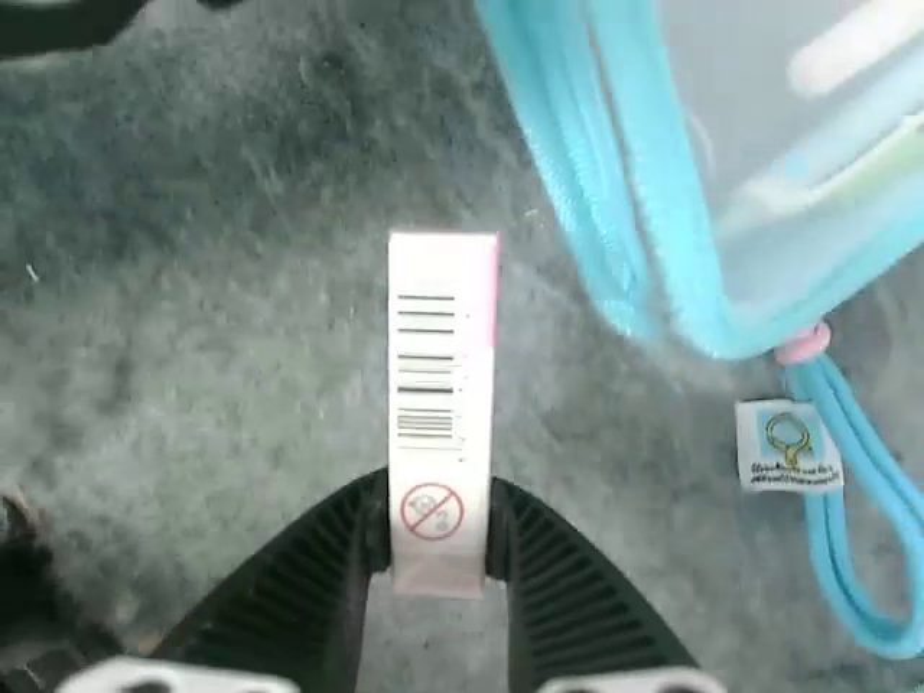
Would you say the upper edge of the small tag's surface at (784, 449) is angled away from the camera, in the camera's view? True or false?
False
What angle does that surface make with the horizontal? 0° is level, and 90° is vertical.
1 degree
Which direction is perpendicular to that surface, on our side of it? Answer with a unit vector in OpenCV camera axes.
x=0.02, y=0.33, z=-0.94
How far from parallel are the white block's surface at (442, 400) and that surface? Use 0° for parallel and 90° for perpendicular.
3 degrees
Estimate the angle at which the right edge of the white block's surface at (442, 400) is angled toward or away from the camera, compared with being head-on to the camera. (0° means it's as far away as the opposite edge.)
4 degrees toward
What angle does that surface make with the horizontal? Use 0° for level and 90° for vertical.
3 degrees
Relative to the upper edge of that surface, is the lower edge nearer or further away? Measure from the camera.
Further away
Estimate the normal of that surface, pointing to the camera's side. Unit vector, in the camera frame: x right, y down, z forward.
x=-0.03, y=0.35, z=-0.94
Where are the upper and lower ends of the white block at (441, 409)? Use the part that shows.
(444, 231) and (437, 598)
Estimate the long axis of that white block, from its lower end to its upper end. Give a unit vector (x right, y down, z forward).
x=0.03, y=-0.94, z=-0.35
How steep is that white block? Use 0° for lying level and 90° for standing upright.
1 degree
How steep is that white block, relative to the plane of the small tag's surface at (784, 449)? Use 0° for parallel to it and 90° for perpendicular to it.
2 degrees
